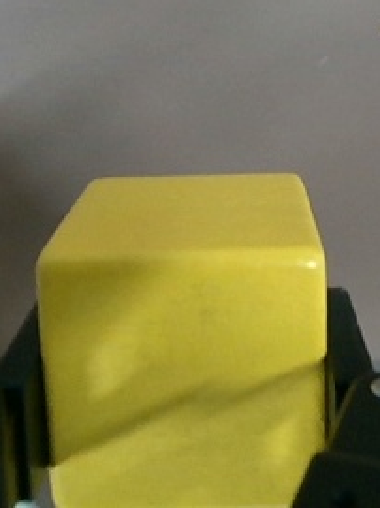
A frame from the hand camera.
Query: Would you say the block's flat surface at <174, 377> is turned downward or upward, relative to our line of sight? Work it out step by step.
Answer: Normal (right, down, forward): (-0.06, 0.37, -0.93)
Result: down
